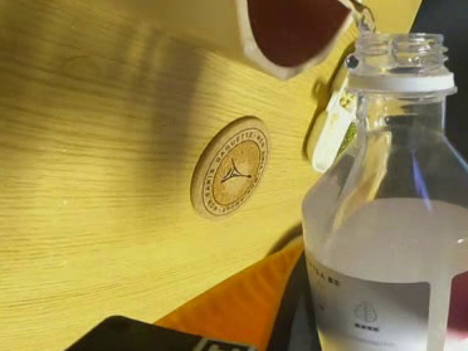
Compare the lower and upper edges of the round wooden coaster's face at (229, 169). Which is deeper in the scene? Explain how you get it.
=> Normal (right, down, forward): x=0.76, y=0.35, z=-0.54
Result: the lower edge
